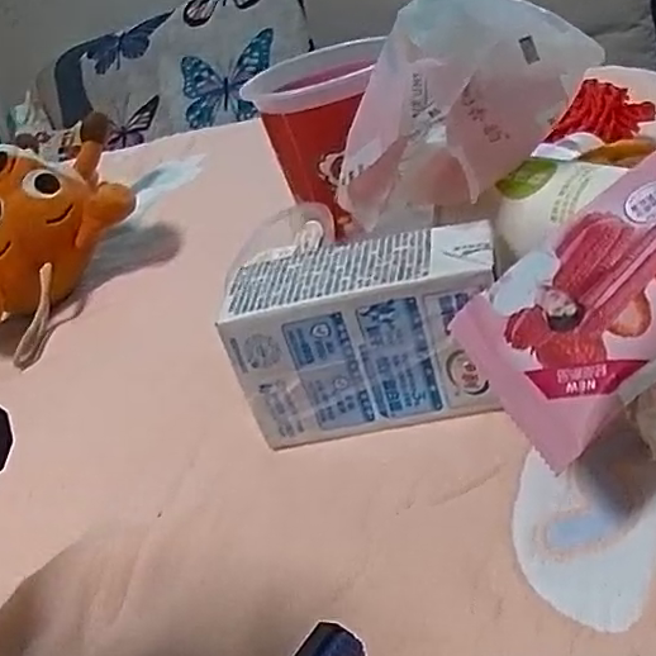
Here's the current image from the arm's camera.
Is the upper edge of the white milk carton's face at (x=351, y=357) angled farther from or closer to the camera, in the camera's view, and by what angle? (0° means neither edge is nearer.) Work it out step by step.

Normal (right, down, forward): [-0.11, 0.55, -0.83]
Result: closer by 36 degrees

